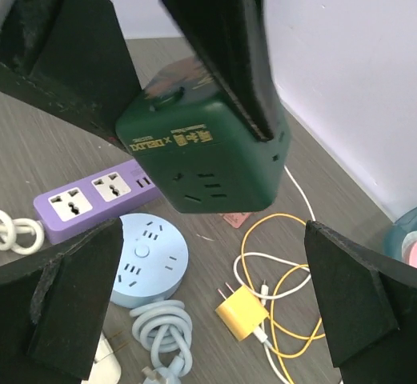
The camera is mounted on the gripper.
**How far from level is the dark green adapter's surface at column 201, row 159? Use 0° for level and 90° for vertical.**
88 degrees

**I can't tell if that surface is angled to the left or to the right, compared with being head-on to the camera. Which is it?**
left

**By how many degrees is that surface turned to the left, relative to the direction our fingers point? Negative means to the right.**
15

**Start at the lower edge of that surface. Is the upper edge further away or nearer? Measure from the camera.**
nearer

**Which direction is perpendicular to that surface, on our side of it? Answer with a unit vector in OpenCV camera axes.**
x=-0.28, y=0.74, z=-0.62

